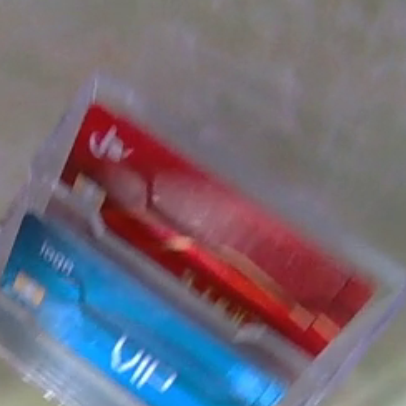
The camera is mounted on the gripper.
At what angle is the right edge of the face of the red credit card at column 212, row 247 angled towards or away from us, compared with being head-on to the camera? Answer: 3° towards
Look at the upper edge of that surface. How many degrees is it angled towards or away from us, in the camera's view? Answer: 1° away
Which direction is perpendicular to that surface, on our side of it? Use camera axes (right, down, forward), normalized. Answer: x=-0.07, y=-0.09, z=-0.99
